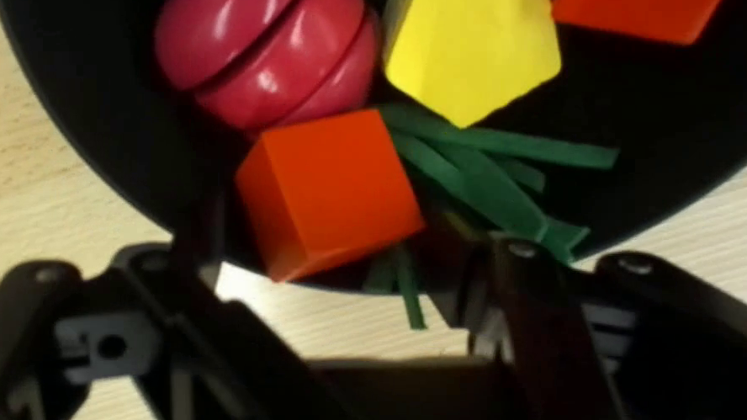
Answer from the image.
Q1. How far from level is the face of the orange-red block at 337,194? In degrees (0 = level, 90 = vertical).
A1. 42°

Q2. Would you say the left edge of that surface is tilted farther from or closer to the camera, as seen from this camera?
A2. closer

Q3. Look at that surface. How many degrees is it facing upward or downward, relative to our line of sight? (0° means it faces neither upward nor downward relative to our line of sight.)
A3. up by 18°

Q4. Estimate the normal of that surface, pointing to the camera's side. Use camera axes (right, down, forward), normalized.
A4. (0.40, -0.27, -0.87)

